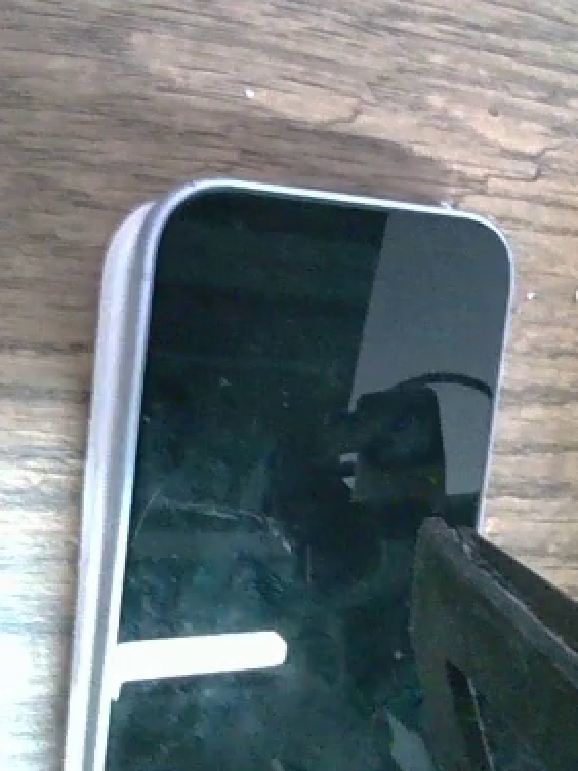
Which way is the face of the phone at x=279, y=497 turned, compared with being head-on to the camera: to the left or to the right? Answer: Right.
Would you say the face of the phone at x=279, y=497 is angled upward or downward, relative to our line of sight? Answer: Down.
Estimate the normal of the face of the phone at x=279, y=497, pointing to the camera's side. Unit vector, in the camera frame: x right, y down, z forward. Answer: [0.45, 0.18, -0.87]
